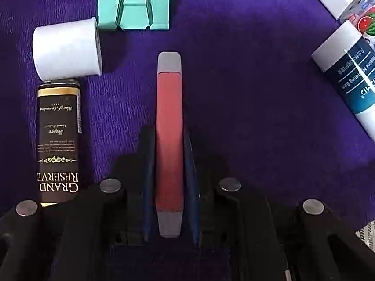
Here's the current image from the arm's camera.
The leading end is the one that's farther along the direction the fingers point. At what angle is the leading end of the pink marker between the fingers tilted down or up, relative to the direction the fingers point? 49° up
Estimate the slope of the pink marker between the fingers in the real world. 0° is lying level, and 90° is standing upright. 1°
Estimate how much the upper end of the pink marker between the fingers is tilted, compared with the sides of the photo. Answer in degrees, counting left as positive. 0
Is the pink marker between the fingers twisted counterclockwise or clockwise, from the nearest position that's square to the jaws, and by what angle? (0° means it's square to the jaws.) 0°
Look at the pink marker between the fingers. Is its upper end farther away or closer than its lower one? Farther away
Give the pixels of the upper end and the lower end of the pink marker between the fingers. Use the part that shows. (169,52) and (169,237)
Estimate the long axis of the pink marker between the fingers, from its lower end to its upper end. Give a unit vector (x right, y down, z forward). [-0.02, -0.98, 0.17]
